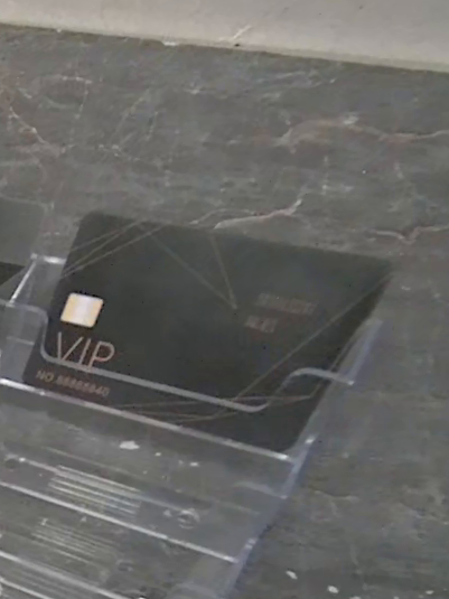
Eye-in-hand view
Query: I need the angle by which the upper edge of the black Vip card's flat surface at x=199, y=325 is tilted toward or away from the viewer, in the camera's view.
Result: 1° toward the viewer
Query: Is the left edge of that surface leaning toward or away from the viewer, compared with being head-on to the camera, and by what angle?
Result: 2° away from the viewer
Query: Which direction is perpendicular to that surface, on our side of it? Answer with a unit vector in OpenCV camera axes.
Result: (-0.02, 0.01, -1.00)
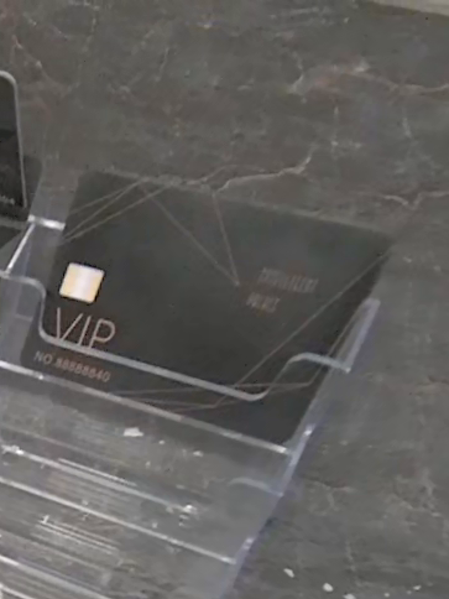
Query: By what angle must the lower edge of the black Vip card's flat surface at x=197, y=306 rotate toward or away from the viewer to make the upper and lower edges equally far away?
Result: turn it 2° toward the viewer
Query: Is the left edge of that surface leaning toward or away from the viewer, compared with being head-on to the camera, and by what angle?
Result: 3° away from the viewer
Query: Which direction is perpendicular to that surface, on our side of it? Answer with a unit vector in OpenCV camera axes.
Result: (-0.03, 0.03, -1.00)
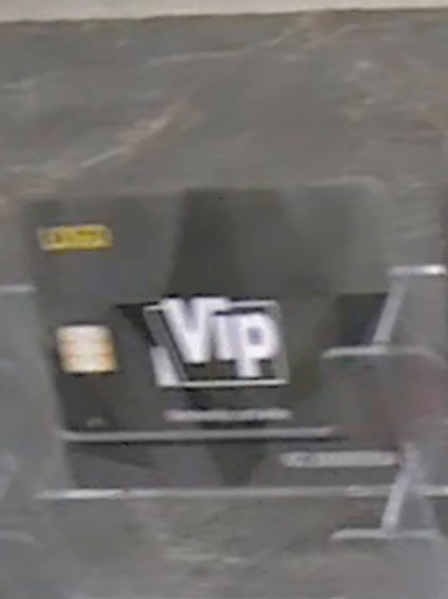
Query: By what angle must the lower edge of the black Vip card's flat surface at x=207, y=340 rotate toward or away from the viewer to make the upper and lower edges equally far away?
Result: 0°
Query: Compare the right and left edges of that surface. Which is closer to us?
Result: the right edge
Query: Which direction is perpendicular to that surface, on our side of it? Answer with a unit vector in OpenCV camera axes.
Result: (-0.53, -0.02, -0.85)
